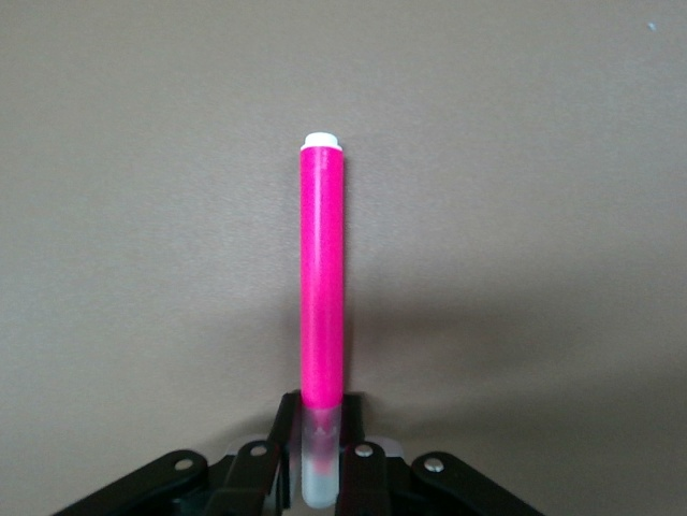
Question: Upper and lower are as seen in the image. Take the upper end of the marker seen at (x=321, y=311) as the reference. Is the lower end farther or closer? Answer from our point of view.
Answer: farther

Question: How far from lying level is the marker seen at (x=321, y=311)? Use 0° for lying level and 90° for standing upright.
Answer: 3°

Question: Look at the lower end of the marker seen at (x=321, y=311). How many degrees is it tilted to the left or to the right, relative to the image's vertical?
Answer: 0°

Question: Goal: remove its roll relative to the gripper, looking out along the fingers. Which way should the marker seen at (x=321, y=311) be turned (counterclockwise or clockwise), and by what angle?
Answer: turn it 2° CCW

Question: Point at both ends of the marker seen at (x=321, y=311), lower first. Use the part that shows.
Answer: (x=321, y=507) and (x=322, y=132)

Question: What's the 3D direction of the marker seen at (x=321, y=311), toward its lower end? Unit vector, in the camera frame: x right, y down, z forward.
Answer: [-0.01, 1.00, 0.09]

